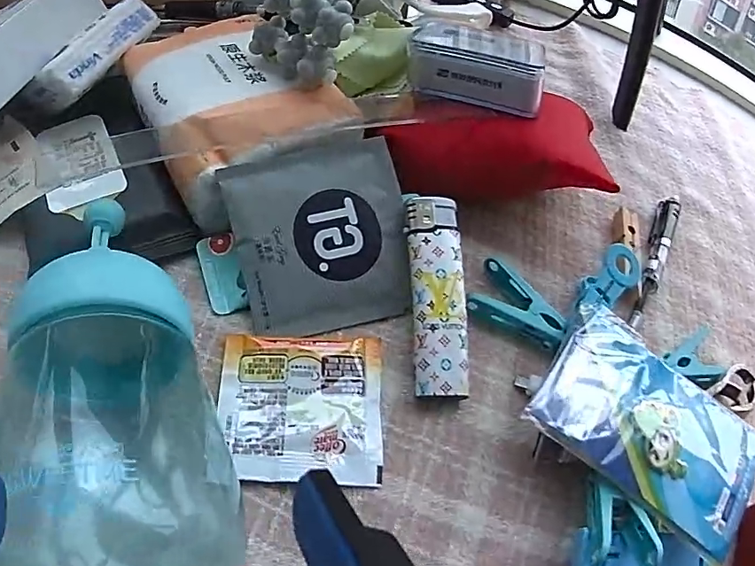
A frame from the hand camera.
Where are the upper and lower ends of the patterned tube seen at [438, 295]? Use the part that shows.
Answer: [428, 194] and [442, 398]
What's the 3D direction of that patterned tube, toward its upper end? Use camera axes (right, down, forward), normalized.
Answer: (-0.04, -0.96, 0.29)
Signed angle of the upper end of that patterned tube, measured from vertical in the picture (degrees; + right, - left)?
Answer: -4
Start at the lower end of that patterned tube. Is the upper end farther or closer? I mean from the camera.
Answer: Farther
